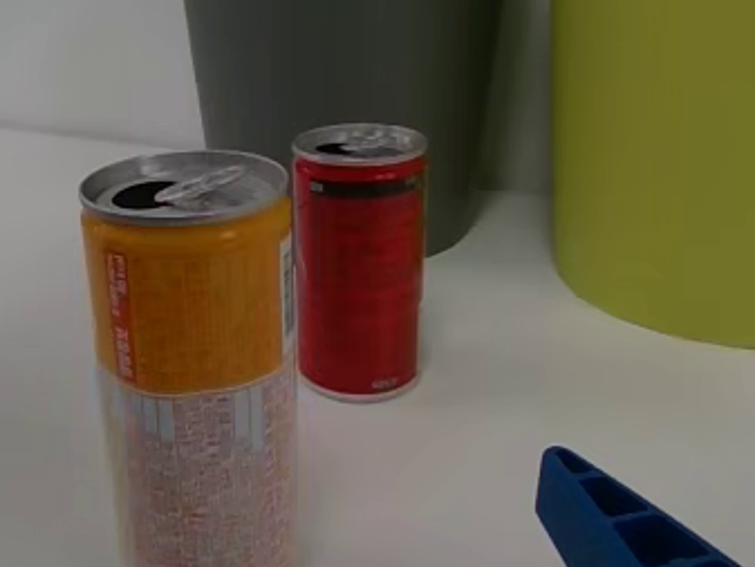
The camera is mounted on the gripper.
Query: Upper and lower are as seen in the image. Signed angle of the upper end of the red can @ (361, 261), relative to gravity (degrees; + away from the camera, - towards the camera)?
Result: 0
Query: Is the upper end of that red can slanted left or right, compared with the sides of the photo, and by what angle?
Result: 0 deg
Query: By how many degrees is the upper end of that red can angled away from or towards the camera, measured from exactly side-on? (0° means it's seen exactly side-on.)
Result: 24 deg towards
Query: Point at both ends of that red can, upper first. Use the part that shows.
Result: (361, 124) and (361, 399)
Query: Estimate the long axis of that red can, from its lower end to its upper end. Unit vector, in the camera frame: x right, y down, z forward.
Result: x=0.01, y=-0.90, z=-0.43
